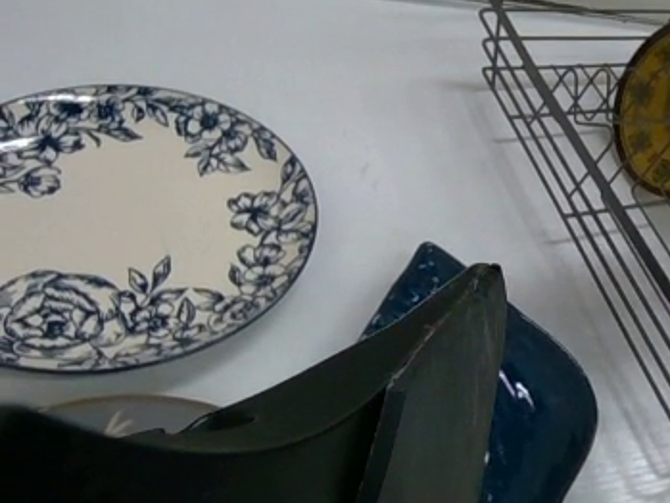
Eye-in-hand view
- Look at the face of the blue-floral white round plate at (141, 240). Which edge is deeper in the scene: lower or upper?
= the upper edge
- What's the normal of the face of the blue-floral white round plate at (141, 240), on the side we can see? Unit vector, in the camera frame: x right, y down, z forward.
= (0.10, -0.60, -0.79)
